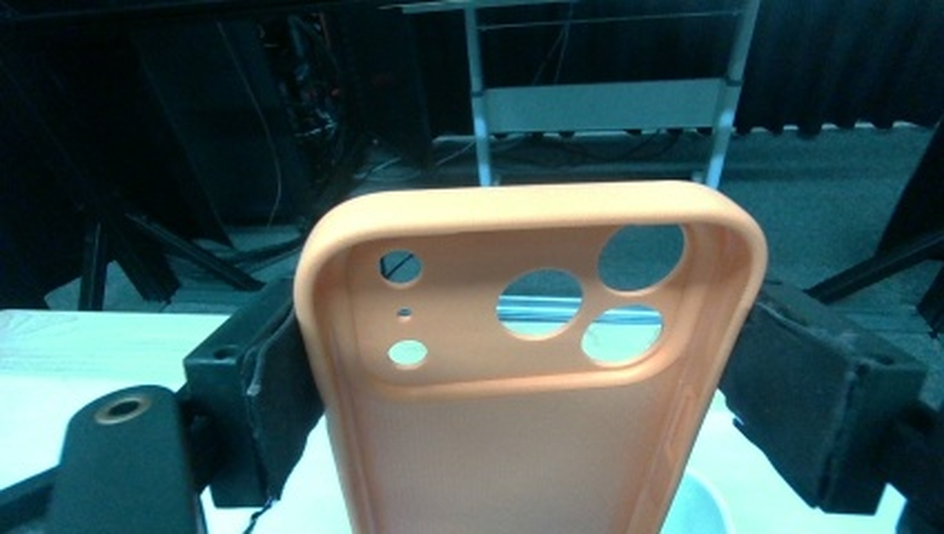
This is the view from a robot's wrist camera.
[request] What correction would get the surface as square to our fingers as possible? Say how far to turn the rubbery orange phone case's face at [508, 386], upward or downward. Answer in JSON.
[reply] {"turn": "up", "degrees": 8}
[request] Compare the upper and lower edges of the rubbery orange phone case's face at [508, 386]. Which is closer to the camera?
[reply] the upper edge
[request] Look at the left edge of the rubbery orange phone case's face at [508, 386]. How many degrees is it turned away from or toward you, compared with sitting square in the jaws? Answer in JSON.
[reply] {"direction": "toward", "degrees": 3}
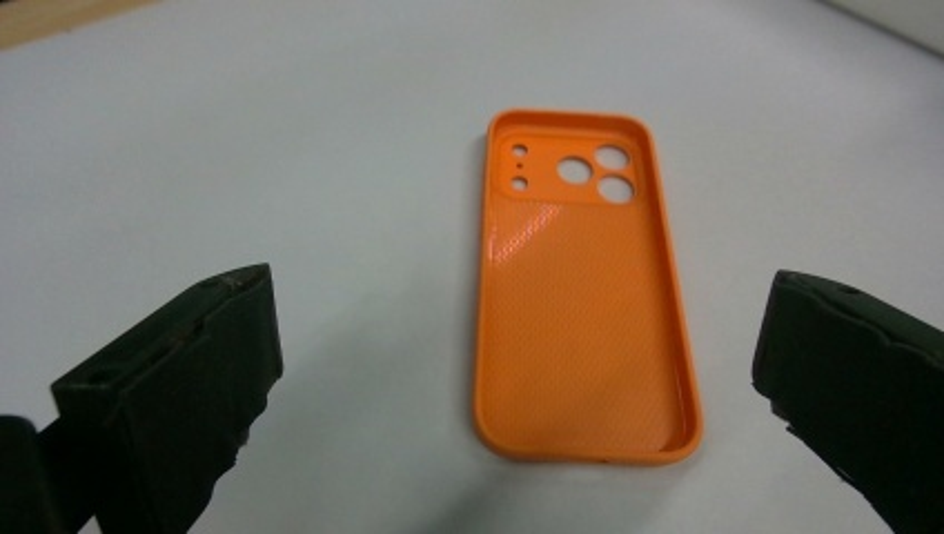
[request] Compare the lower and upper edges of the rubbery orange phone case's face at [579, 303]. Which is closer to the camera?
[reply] the lower edge
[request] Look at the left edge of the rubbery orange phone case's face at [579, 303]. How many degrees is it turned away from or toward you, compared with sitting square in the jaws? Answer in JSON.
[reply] {"direction": "toward", "degrees": 2}
